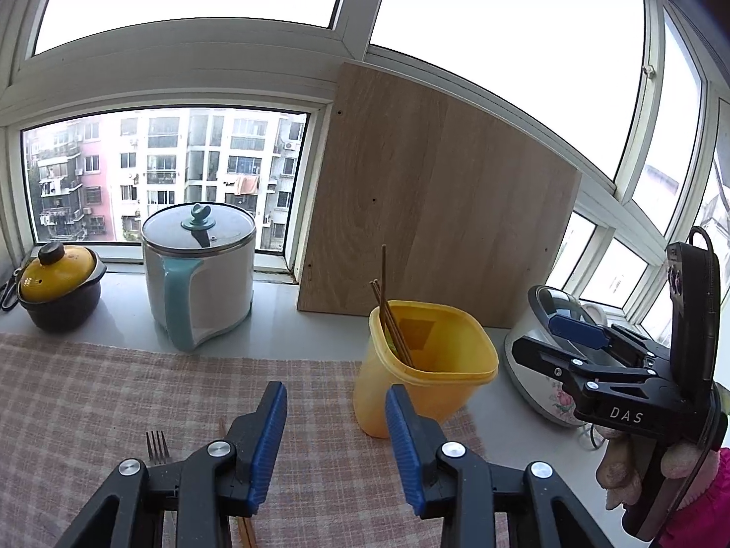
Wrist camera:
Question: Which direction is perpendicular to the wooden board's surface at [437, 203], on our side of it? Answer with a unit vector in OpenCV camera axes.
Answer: [0.25, 0.40, -0.88]

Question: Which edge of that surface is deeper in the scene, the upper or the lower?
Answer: the lower edge

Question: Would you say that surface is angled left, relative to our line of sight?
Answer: no

